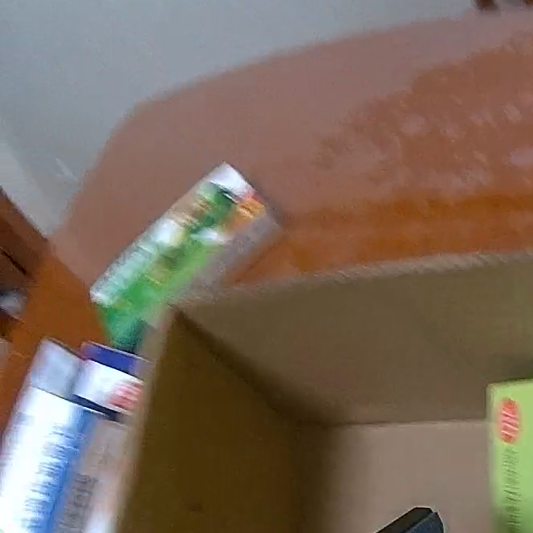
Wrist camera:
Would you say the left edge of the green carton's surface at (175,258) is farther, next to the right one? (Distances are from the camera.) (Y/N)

Y

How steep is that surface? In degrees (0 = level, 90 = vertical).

2°

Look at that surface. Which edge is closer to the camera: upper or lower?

lower

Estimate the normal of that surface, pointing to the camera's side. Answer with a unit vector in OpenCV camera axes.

x=-0.48, y=-0.59, z=-0.65

